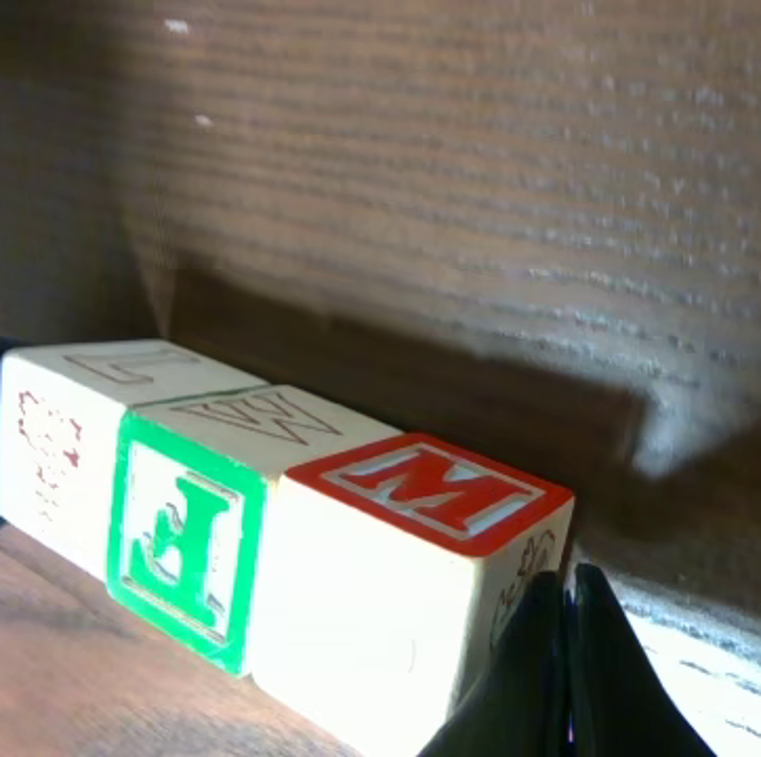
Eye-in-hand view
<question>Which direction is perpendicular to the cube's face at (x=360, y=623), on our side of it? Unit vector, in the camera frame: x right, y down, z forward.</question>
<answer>(-0.58, 0.09, -0.81)</answer>
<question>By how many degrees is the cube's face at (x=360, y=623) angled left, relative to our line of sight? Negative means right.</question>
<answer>39</answer>
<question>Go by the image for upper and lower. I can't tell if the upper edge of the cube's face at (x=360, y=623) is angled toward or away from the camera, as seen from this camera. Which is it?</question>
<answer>Toward</answer>
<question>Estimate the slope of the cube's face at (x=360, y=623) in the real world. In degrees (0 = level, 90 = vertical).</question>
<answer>3 degrees</answer>
